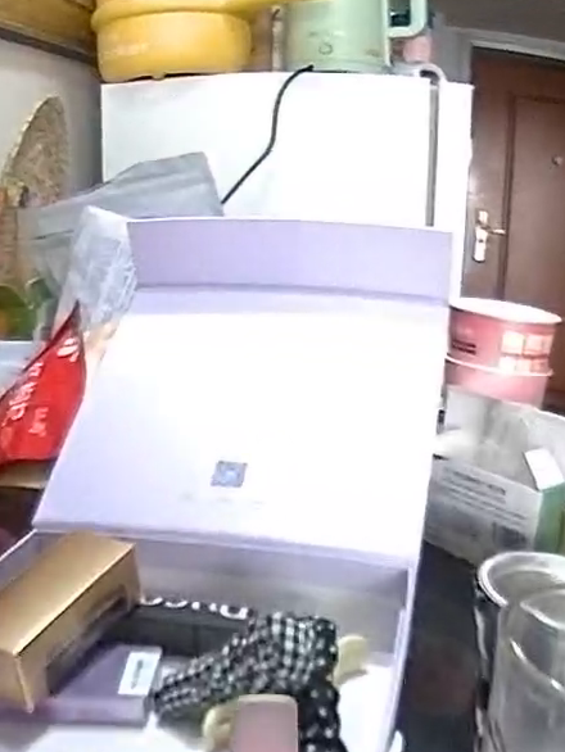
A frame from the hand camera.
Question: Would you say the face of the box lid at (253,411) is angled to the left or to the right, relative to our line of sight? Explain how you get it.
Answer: Normal (right, down, forward): (-0.09, -0.71, -0.70)
Result: left

